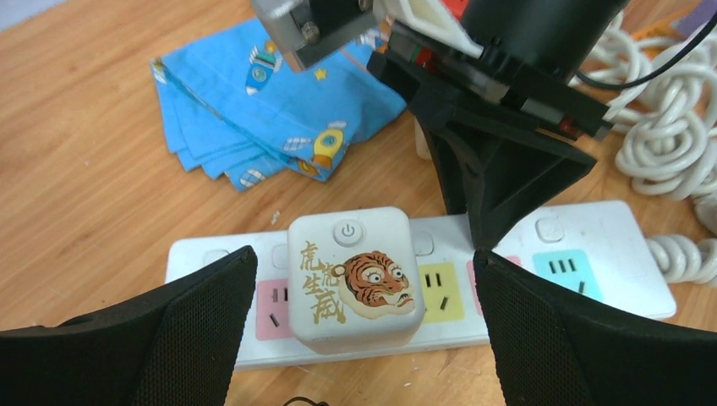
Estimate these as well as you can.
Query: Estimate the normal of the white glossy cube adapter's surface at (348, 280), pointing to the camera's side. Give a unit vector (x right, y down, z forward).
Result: (-0.03, -0.46, -0.89)
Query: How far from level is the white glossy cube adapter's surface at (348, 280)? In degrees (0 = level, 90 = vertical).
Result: 1°
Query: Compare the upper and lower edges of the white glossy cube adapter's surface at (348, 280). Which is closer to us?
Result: Lower
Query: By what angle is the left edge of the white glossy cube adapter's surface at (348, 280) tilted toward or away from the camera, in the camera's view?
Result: 3° away
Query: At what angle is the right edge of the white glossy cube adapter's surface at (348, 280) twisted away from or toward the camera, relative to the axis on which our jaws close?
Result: 1° toward
